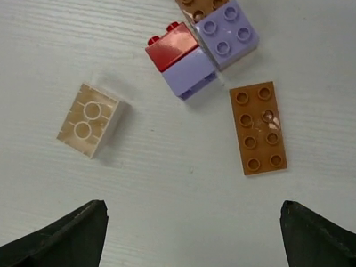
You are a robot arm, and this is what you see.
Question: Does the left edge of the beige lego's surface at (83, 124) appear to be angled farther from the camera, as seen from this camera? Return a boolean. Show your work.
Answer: Normal (right, down, forward): (-0.08, 0.00, -1.00)
Result: true

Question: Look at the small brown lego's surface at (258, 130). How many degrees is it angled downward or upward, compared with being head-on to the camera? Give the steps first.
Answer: Normal (right, down, forward): (-0.14, 0.01, -0.99)
Result: 0°

